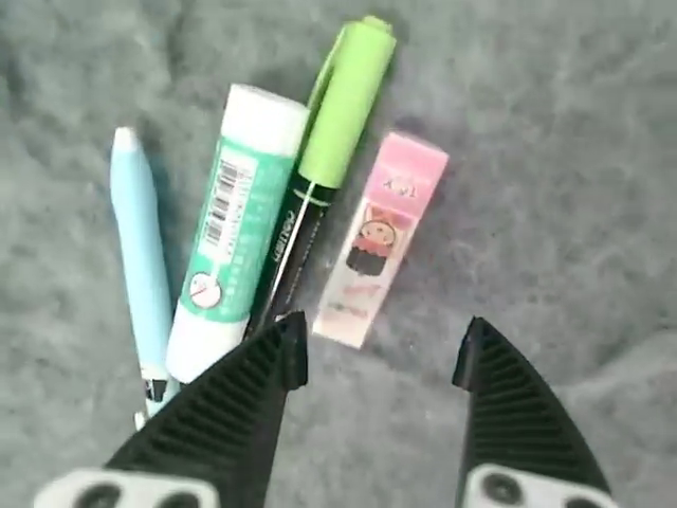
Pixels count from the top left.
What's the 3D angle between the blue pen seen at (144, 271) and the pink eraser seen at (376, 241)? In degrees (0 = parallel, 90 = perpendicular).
17 degrees
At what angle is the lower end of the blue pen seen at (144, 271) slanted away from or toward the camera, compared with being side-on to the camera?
22 degrees away
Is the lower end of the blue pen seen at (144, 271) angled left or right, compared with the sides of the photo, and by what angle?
6 degrees right
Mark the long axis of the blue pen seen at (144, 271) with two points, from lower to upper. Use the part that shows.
(160, 414) and (128, 127)
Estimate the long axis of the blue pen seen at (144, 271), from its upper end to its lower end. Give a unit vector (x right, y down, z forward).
x=-0.03, y=0.94, z=0.33
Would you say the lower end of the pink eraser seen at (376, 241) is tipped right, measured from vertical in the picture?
No
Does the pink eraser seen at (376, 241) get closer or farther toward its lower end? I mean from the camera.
Farther
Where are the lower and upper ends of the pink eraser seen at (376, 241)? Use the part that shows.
(336, 341) and (417, 138)
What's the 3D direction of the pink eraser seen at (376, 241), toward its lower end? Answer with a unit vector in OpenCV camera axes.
x=-0.33, y=0.89, z=0.33
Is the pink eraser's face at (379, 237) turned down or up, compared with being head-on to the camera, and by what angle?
18 degrees down
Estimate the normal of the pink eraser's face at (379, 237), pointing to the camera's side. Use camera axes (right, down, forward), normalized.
x=-0.03, y=0.34, z=-0.94
